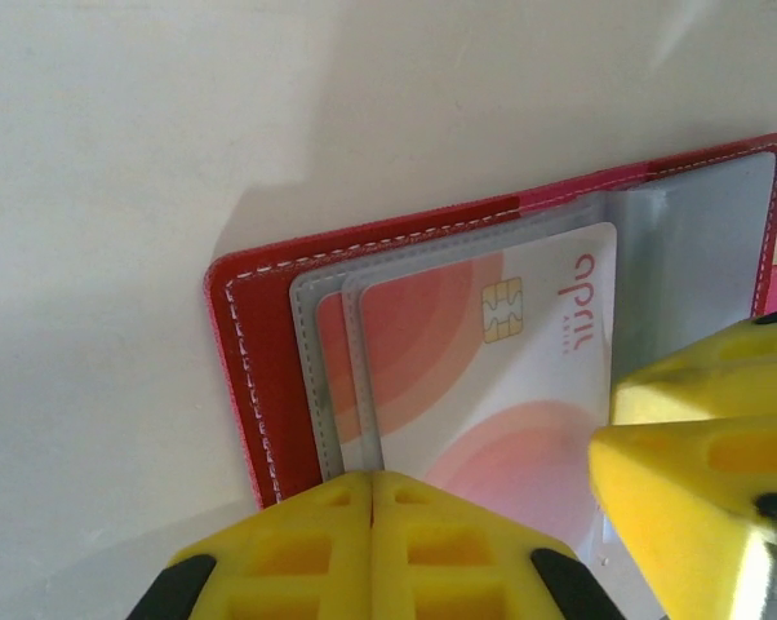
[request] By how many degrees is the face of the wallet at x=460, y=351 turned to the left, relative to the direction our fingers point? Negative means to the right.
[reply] -26
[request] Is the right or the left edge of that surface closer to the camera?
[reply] left
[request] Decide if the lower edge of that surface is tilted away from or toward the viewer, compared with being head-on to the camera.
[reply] away
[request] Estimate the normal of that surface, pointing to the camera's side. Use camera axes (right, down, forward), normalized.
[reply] [0.47, 0.25, -0.85]
